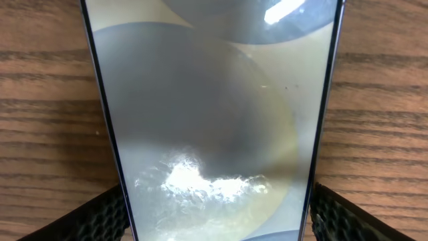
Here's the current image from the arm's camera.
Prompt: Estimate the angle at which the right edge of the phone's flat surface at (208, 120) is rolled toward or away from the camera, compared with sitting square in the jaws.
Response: 1 degree away.

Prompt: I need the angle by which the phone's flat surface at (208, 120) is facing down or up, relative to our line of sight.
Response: 20 degrees down.

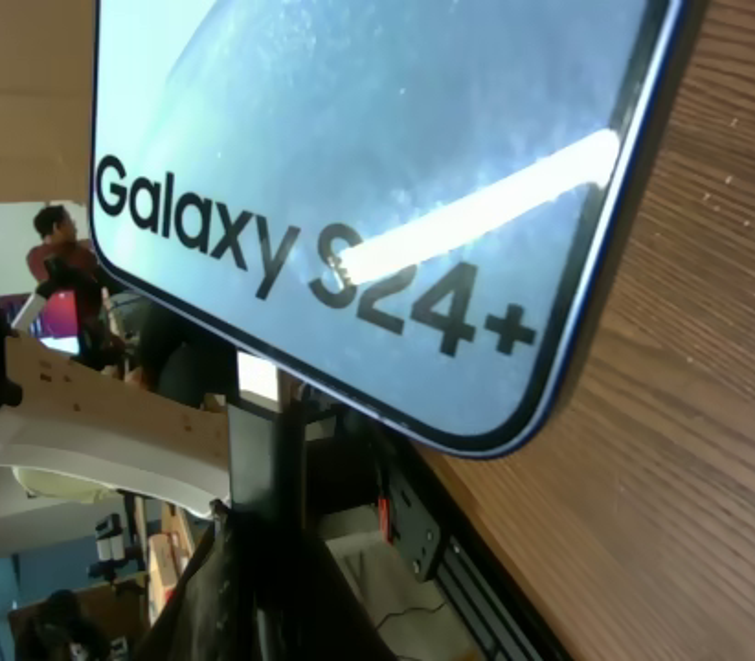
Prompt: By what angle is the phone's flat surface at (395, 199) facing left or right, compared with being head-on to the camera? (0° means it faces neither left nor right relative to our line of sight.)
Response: 28 degrees left.

